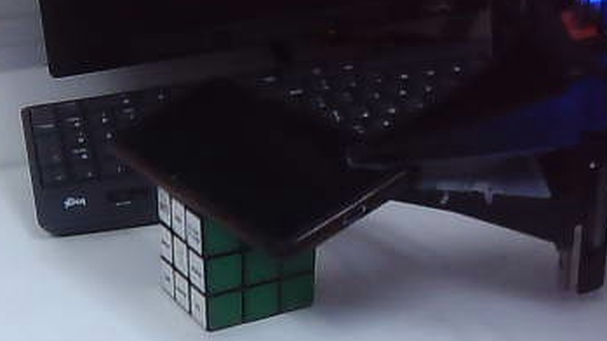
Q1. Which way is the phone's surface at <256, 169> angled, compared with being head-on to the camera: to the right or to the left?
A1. to the left

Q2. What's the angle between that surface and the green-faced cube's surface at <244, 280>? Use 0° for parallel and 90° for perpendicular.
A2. 81°

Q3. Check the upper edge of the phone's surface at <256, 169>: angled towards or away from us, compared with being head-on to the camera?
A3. away from us

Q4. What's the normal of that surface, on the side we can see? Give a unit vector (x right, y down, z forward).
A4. x=-0.08, y=-0.85, z=-0.51

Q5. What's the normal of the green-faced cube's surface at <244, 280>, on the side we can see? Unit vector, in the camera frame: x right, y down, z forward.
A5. x=0.51, y=0.25, z=-0.82

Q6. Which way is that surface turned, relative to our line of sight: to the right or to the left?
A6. to the right

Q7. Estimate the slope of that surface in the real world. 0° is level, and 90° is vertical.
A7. 89°

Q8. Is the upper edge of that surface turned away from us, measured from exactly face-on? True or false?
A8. false

